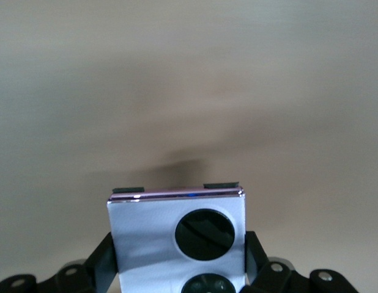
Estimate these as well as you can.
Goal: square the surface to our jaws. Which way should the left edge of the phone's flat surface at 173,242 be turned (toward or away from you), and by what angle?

turn it toward me by 2 deg

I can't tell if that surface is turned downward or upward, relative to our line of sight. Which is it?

down

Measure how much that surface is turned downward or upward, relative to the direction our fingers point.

down by 7 deg

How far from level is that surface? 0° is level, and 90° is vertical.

14 deg

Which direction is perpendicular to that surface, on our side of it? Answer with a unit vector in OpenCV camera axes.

[-0.06, 0.20, -0.98]

